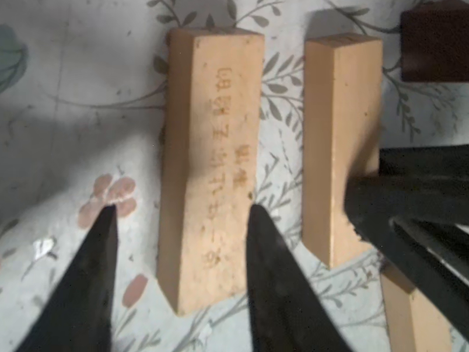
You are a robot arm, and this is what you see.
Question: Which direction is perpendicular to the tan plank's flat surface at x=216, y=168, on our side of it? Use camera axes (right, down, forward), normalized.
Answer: (0.57, 0.41, -0.71)

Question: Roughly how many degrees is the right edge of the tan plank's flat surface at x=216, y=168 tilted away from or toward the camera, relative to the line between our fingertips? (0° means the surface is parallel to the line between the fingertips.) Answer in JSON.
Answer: {"direction": "away", "degrees": 27}

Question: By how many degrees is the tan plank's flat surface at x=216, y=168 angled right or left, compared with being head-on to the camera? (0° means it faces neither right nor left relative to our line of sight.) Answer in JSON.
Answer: {"direction": "right", "degrees": 36}

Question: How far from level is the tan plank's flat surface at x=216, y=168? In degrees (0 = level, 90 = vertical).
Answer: 1 degree

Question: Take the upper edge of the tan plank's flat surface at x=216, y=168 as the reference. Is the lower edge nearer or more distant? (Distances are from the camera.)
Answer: more distant

